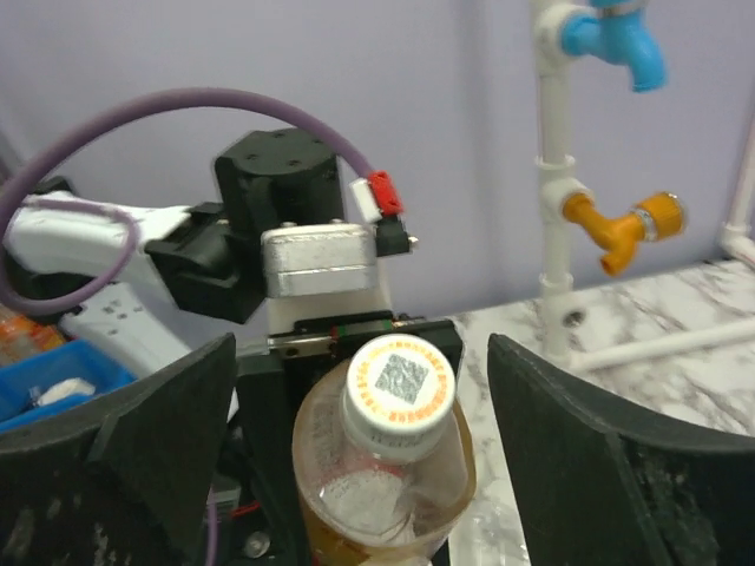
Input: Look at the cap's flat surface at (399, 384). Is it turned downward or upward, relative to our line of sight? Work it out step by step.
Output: Normal (right, down, forward): [-0.01, -0.56, -0.83]
Result: up
